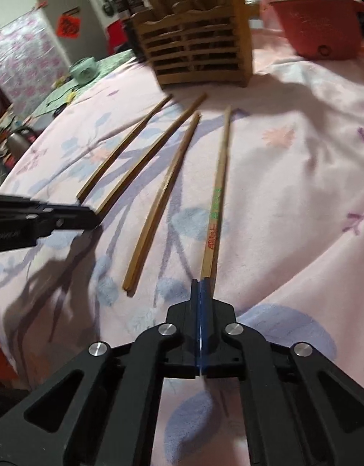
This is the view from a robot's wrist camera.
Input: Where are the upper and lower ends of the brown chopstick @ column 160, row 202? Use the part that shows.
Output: column 199, row 113 and column 126, row 294
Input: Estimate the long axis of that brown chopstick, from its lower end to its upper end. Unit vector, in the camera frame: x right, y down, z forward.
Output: x=0.27, y=-0.87, z=0.40
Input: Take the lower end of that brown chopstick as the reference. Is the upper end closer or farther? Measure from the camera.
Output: Farther.
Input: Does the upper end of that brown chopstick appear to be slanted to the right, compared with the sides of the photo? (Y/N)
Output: Y
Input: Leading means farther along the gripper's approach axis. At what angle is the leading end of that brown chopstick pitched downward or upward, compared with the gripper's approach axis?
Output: Up by 48 deg.
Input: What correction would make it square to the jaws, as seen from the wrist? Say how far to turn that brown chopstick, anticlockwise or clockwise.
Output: Turn it anticlockwise by 18 deg.
